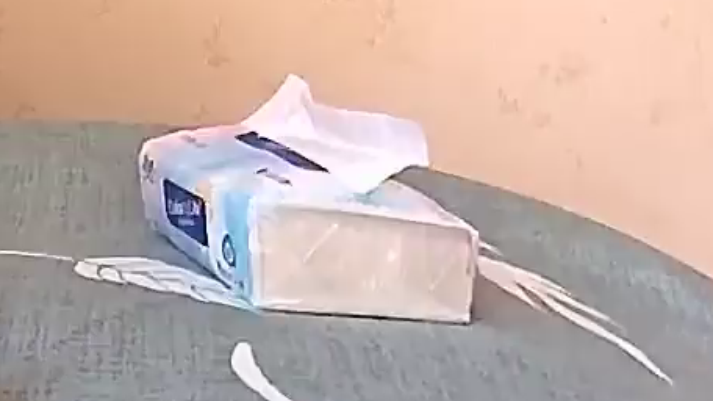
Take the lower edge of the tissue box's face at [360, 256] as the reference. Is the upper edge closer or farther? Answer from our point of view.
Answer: Closer
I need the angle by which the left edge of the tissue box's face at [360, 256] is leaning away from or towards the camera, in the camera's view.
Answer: Towards by 27 degrees
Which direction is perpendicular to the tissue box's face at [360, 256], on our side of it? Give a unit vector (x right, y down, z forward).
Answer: x=0.44, y=0.17, z=-0.88
